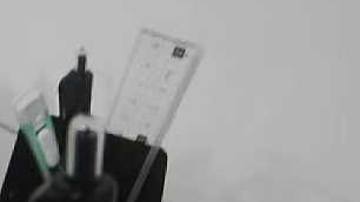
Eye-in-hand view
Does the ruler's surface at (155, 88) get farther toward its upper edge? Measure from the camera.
no
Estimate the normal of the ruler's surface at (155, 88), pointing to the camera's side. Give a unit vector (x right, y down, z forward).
[0.02, 0.51, -0.86]
